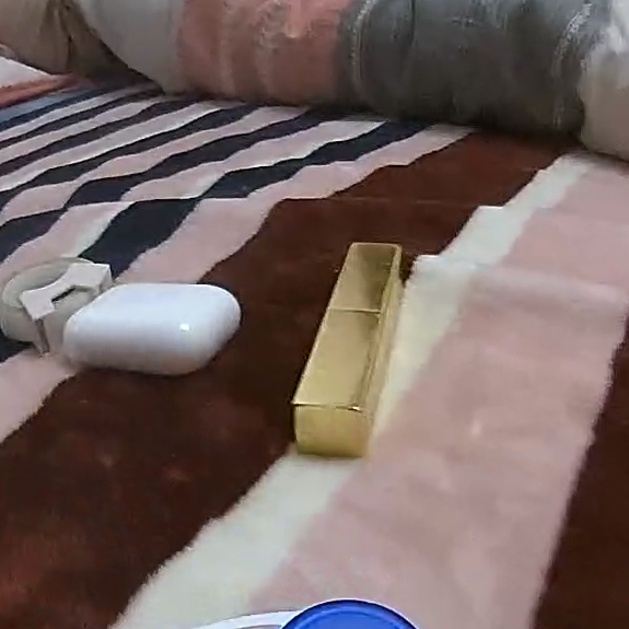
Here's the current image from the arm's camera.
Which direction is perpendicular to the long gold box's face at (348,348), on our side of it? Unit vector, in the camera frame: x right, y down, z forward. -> (0.08, -0.81, -0.58)
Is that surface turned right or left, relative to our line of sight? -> right
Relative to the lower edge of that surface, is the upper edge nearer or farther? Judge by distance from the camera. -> farther
